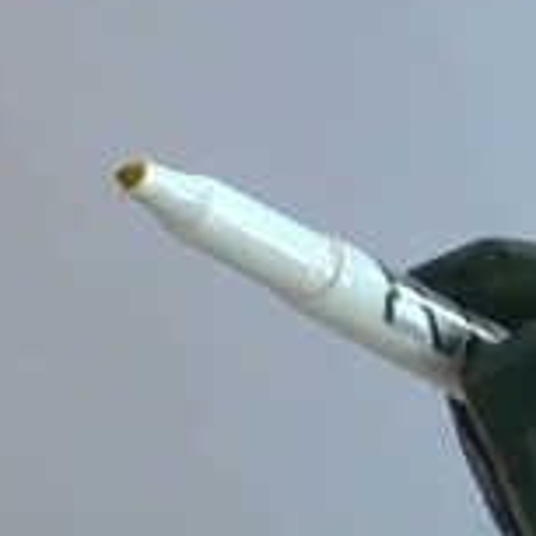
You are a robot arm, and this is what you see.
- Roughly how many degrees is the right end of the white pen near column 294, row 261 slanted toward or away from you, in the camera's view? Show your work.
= Ends: right column 480, row 365; left column 123, row 166
Axis, left to right (right, down, forward): x=0.68, y=0.41, z=0.61
Result: away from me by 39°
